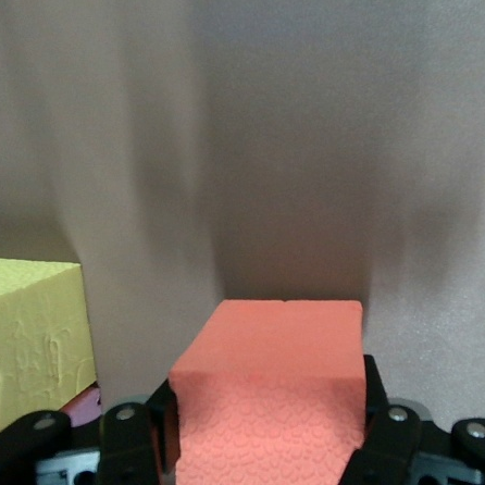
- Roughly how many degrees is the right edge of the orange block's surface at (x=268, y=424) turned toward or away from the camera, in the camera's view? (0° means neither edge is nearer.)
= 9° toward
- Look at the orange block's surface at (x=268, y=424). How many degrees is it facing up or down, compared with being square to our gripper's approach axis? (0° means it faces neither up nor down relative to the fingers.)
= 1° down
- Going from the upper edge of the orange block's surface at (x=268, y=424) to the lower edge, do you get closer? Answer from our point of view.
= no
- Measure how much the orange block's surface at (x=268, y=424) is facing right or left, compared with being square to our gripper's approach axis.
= 3° left
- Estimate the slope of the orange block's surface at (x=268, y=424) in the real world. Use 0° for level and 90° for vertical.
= 11°
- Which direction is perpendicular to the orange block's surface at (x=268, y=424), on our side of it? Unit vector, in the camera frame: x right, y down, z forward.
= [-0.21, 0.13, -0.97]
